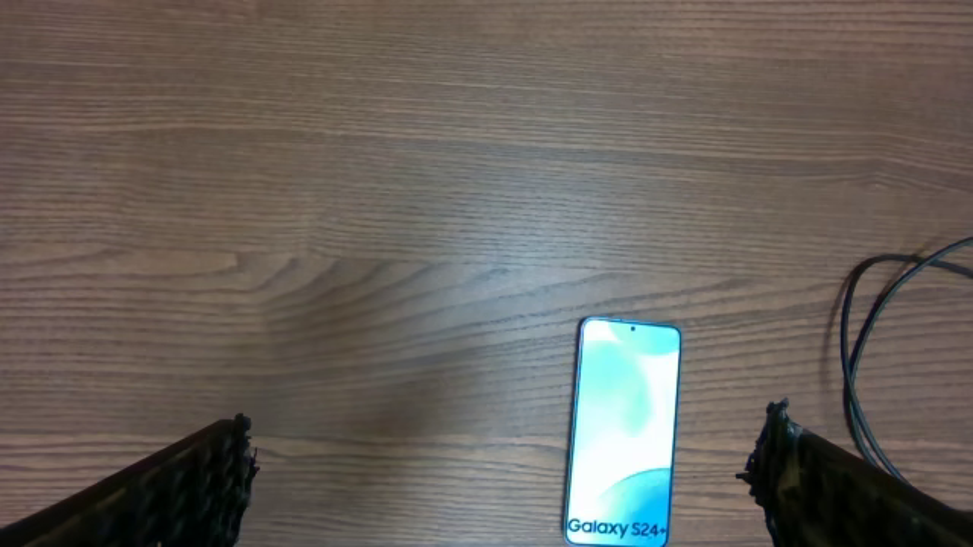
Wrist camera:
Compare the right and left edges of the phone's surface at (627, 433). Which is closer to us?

the left edge

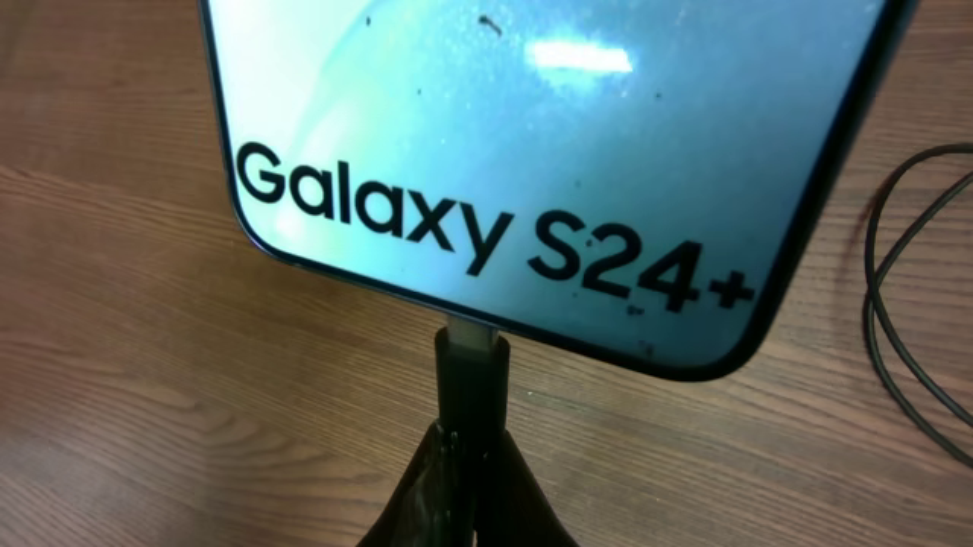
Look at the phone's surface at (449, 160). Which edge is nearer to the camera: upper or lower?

the upper edge

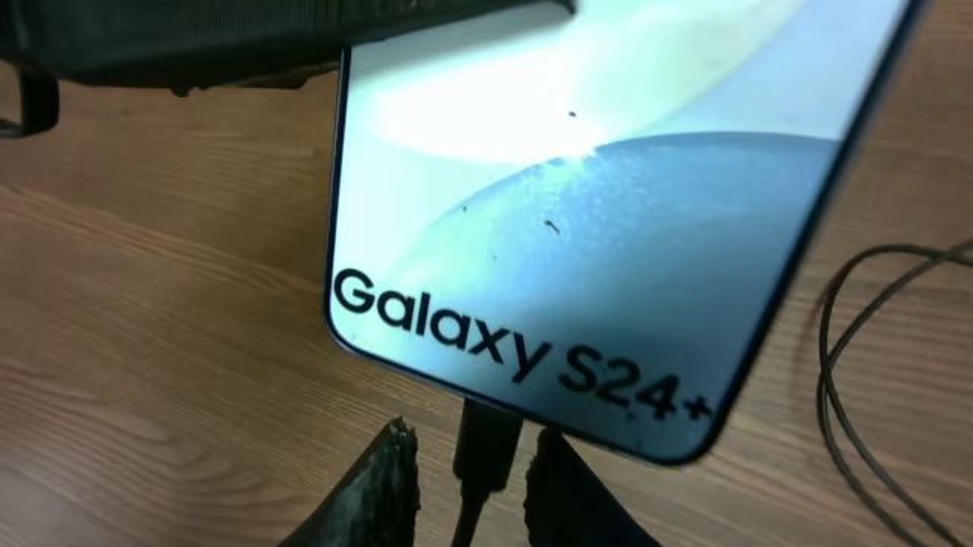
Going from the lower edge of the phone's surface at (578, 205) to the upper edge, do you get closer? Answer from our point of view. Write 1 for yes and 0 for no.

1

